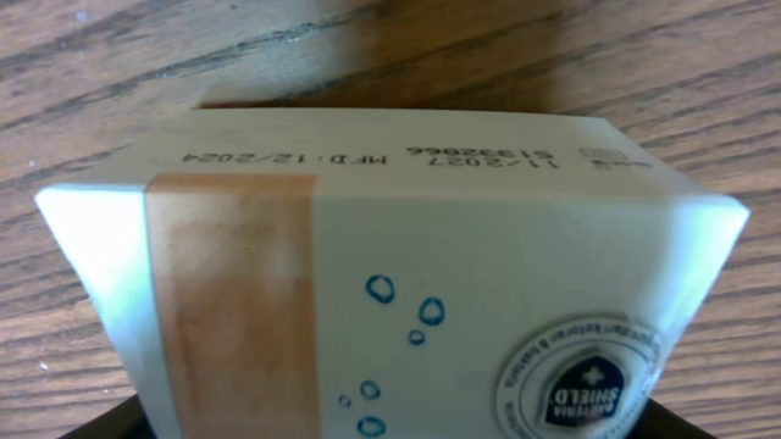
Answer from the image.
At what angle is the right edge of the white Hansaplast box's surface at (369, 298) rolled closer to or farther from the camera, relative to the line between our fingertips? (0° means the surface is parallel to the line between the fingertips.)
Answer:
2° closer to the camera
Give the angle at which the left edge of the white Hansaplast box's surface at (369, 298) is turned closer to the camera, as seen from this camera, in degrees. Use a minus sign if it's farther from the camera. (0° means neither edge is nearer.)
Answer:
-5
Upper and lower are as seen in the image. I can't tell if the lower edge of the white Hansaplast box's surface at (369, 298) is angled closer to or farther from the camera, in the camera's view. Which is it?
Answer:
farther from the camera
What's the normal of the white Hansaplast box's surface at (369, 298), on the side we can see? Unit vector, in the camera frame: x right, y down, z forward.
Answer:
(-0.03, 0.37, -0.93)
